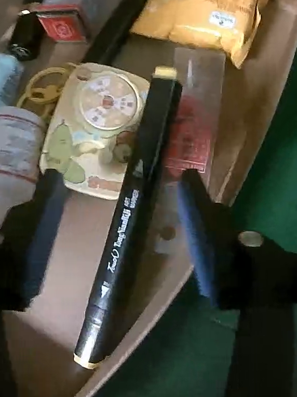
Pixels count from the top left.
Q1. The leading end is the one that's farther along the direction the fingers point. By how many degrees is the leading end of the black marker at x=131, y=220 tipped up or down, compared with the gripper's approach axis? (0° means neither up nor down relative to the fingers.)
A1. Up by 59°.

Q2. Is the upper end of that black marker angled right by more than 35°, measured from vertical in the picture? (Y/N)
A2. N

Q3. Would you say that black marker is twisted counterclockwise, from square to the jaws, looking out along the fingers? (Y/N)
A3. N

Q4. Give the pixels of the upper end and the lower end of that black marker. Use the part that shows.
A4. x=168, y=67 and x=87, y=368

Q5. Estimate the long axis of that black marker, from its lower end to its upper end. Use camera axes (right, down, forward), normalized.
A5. x=0.24, y=-0.97, z=-0.01

